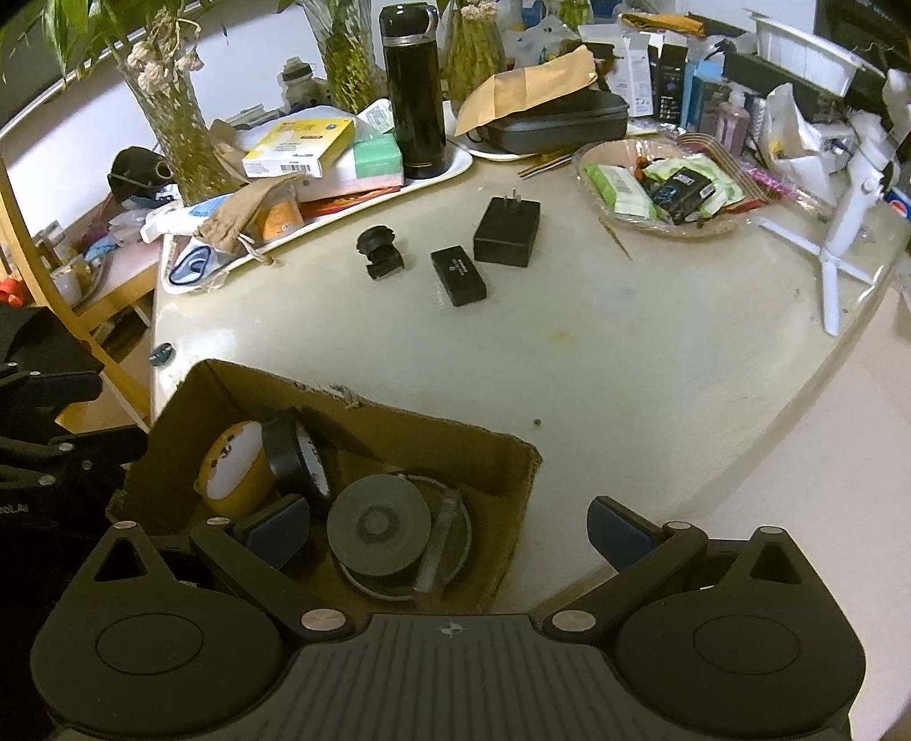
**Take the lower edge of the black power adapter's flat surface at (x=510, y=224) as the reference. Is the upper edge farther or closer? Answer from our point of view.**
farther

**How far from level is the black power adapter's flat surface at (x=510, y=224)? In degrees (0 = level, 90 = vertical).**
1°

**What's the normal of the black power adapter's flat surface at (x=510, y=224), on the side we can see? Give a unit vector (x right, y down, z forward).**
(-0.09, -0.59, -0.80)

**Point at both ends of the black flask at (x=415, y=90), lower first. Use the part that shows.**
(x=427, y=178) and (x=404, y=3)

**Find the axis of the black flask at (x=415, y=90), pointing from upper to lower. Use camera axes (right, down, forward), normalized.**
(0.07, 0.62, 0.78)

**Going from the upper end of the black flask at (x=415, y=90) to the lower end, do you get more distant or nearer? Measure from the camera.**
more distant

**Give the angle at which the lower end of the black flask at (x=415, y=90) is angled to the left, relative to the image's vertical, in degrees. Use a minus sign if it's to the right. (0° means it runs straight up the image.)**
-7

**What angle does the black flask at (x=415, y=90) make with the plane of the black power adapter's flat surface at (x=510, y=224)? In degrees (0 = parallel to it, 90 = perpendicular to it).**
88°

